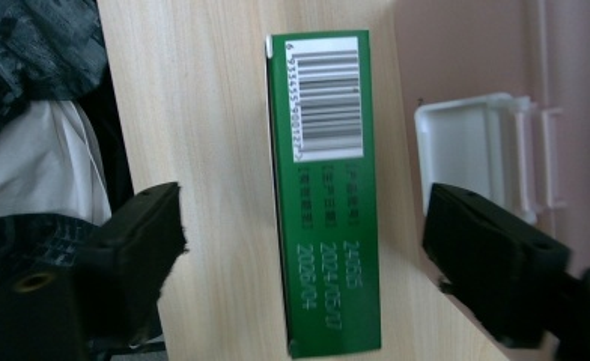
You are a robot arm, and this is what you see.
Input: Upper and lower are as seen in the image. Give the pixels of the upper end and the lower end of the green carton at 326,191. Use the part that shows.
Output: 319,30 and 332,358
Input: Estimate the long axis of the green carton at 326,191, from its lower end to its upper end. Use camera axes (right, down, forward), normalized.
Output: [-0.05, -0.99, -0.10]
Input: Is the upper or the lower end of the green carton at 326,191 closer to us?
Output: Upper.
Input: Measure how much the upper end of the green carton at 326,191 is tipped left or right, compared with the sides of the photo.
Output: Left by 2°.
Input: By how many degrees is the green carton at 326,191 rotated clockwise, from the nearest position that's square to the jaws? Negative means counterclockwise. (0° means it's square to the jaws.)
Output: -3
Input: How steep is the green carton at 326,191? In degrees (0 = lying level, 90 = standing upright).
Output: 2°.
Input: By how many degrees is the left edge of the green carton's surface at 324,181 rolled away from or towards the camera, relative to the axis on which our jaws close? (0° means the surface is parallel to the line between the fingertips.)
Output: Towards by 1°.
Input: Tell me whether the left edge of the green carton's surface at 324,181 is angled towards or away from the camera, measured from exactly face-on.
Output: Towards.
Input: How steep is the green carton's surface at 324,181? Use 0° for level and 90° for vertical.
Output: 3°.
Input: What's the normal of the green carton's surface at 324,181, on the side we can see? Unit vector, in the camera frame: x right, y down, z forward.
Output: [0.08, 0.09, -0.99]
